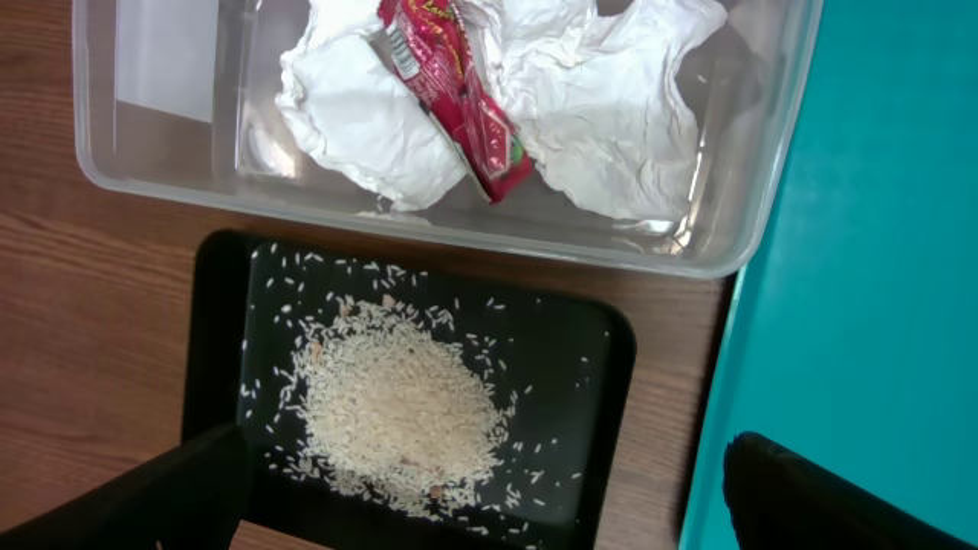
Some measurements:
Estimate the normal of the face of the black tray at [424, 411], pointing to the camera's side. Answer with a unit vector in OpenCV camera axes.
[-0.21, 0.10, -0.97]
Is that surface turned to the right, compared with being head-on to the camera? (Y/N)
N
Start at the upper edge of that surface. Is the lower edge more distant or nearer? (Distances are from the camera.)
More distant
